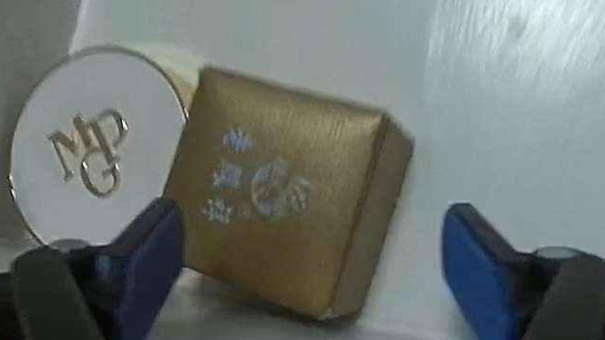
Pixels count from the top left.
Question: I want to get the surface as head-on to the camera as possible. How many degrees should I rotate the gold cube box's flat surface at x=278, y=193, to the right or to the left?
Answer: Turn it 21 deg right

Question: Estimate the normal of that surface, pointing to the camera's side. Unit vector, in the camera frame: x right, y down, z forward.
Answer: (-0.32, -0.10, -0.94)

